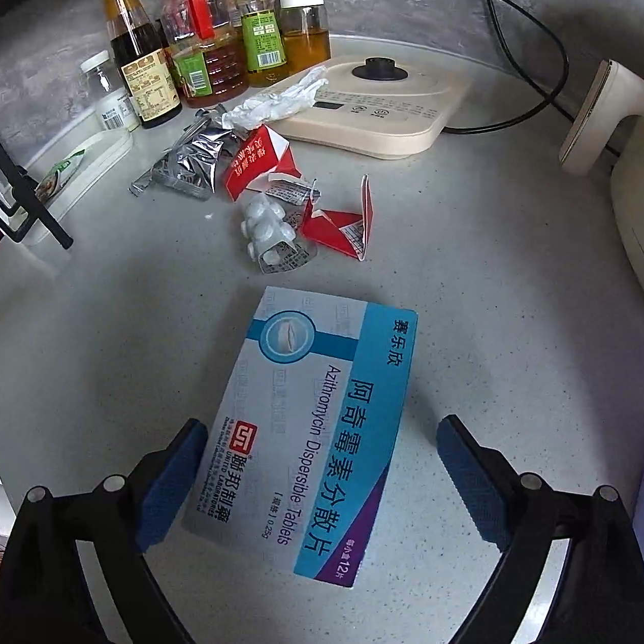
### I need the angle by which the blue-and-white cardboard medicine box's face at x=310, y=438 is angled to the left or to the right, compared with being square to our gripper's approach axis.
7 degrees left

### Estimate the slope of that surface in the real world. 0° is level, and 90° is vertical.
0 degrees

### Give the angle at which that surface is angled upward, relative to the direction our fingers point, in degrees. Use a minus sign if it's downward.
41

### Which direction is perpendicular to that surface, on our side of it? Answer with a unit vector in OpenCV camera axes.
[-0.09, -0.46, -0.88]

